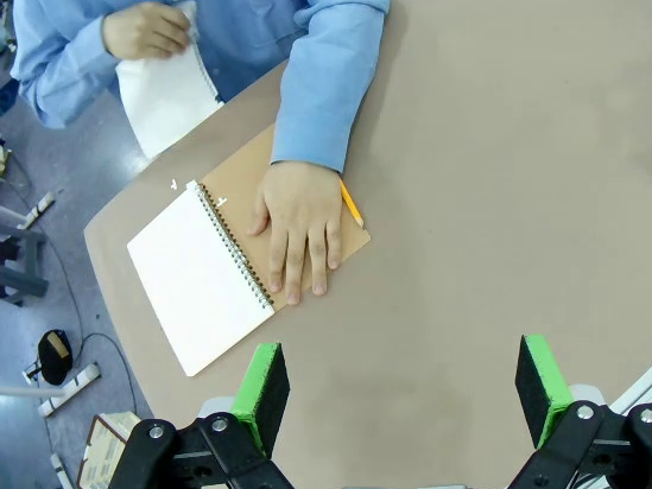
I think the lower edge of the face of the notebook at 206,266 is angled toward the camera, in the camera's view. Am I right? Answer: Yep
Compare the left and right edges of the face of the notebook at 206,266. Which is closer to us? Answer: Right
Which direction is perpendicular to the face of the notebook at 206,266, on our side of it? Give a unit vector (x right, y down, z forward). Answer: [-0.29, -0.22, -0.93]
